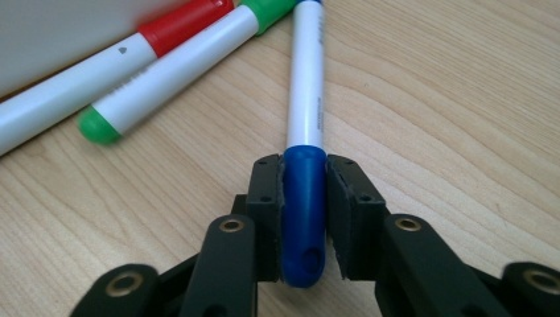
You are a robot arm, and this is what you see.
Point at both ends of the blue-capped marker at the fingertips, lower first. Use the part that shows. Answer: (303, 287) and (306, 0)
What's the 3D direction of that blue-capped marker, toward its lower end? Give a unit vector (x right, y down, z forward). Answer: x=-0.04, y=0.92, z=-0.40
